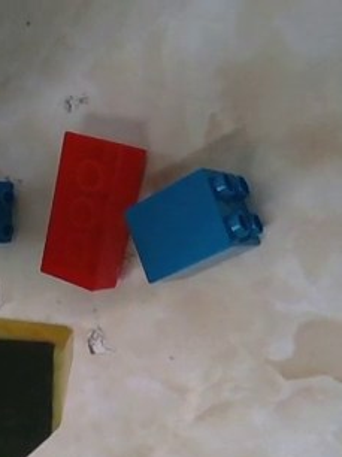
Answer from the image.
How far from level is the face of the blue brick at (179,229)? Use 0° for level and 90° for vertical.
0°

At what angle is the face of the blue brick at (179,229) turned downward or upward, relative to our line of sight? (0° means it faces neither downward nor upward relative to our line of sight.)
0°

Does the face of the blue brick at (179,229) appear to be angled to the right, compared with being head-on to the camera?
no

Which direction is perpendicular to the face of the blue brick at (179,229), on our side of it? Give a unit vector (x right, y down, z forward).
(-0.47, 0.00, -0.88)

